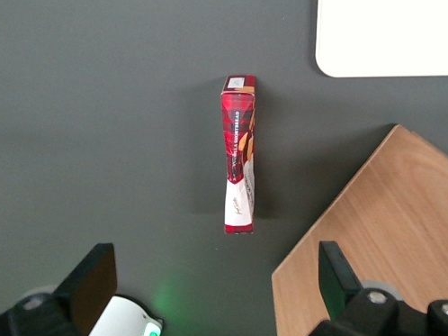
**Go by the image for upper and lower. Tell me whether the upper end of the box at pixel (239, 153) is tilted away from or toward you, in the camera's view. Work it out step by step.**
Ends: upper (237, 75); lower (241, 232)
Axis, lower to upper (right, down, forward): x=-0.04, y=-0.88, z=-0.47
Result: toward

